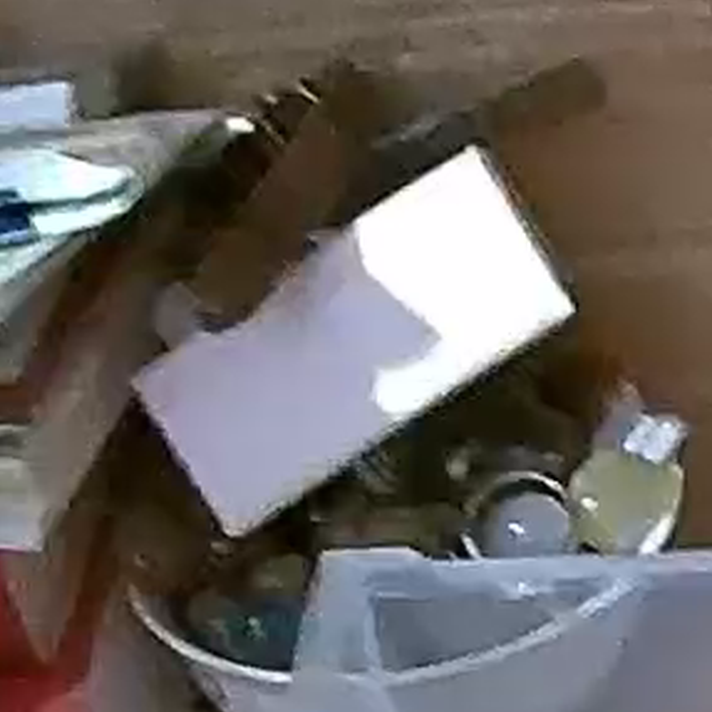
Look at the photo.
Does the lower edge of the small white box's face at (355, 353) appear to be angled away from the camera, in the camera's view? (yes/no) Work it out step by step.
Normal (right, down, forward): [-0.09, 0.17, -0.98]
Result: yes
